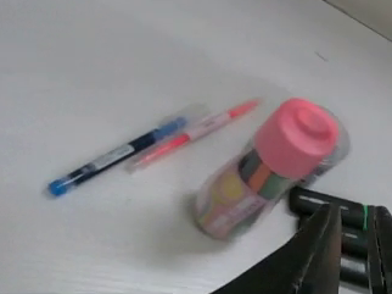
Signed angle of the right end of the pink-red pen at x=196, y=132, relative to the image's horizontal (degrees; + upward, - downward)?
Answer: 27
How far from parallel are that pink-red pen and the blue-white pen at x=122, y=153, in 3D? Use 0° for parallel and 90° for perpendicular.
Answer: 3 degrees
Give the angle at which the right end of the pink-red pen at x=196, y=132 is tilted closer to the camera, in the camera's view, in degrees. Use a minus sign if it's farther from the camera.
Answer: -41
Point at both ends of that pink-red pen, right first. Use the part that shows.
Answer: x=258, y=100 and x=128, y=167
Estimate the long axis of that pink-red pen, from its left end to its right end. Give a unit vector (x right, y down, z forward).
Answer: x=0.67, y=-0.39, z=0.63
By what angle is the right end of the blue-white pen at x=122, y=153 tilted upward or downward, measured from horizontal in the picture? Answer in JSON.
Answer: {"direction": "up", "degrees": 28}
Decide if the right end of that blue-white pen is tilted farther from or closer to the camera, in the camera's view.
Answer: Farther
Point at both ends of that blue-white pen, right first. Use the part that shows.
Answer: x=187, y=119 and x=48, y=192
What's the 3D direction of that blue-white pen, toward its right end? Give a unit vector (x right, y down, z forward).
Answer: x=0.63, y=-0.41, z=0.66
